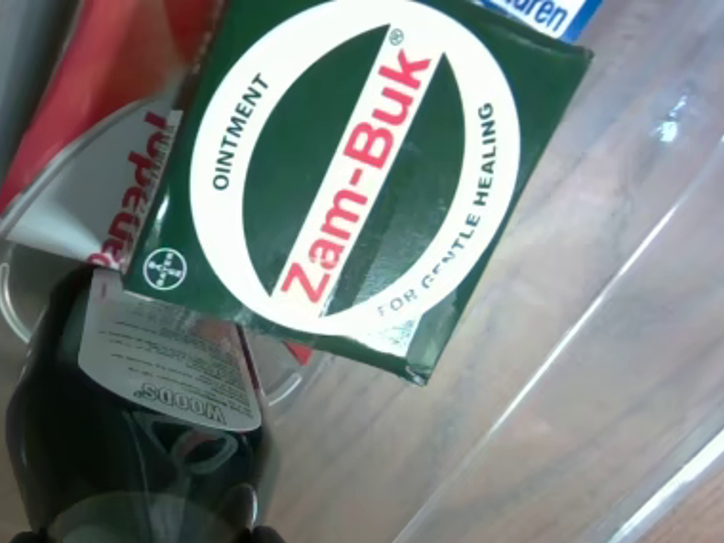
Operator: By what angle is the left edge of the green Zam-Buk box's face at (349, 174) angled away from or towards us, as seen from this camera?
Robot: towards us by 18 deg
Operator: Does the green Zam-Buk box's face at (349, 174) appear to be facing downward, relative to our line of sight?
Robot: yep
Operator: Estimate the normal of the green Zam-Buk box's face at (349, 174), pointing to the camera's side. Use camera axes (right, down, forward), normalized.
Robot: [0.31, 0.31, -0.90]
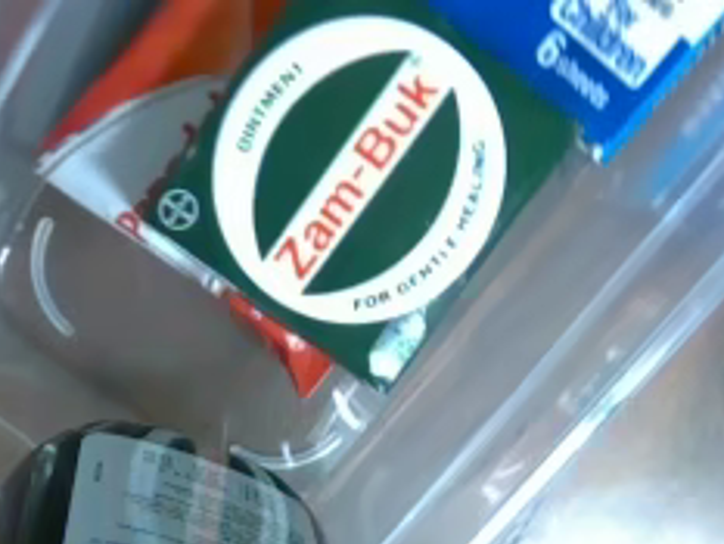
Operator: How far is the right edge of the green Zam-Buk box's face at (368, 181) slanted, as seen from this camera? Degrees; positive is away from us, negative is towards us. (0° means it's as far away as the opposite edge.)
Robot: 6
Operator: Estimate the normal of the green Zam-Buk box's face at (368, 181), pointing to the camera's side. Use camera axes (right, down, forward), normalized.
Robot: [0.09, 0.02, -1.00]
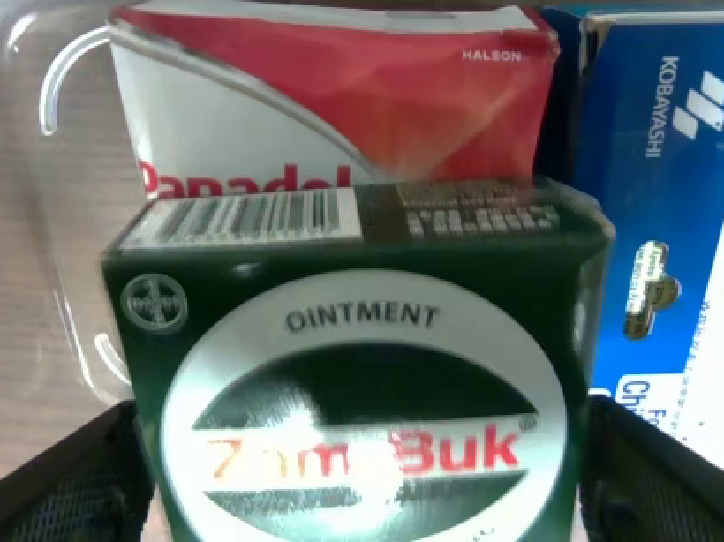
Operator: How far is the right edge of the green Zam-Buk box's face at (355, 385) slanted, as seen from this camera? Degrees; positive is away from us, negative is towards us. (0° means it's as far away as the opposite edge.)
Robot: 2
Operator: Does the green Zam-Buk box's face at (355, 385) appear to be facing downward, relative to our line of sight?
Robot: yep
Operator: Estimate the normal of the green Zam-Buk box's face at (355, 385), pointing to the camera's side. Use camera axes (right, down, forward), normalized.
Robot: [0.04, 0.37, -0.93]
